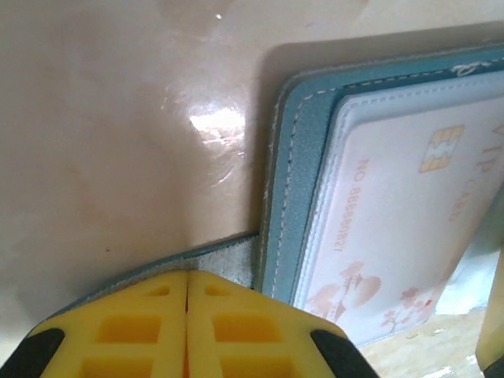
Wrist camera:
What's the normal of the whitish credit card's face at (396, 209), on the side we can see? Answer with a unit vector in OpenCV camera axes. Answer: (0.43, 0.59, -0.69)
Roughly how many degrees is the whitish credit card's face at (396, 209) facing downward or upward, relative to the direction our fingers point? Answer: Down by 6°
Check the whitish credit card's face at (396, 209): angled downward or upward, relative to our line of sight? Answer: Down
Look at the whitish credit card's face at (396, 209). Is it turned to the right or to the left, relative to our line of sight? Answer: Right
